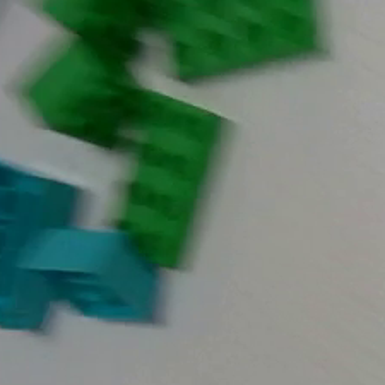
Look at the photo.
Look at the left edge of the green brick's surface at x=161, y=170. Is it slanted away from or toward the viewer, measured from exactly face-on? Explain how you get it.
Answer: Normal (right, down, forward): x=-0.55, y=-0.16, z=-0.82
Result: Away
